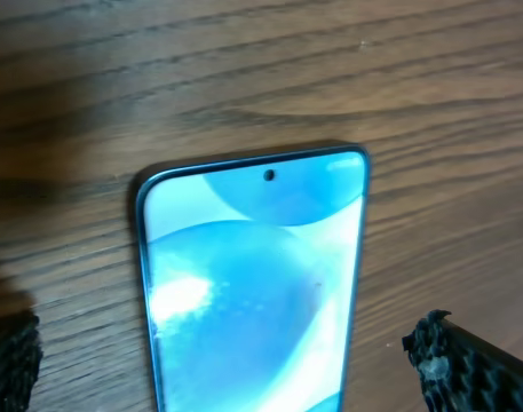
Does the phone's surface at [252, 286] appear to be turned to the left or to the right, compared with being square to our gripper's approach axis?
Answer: To the right.
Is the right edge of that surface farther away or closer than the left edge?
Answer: Farther away.
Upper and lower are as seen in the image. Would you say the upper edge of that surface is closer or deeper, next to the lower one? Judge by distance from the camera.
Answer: Closer.
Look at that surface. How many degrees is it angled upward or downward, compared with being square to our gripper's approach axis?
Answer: Upward by 7°.
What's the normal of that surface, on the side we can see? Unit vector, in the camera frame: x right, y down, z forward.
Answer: x=0.53, y=0.31, z=-0.79
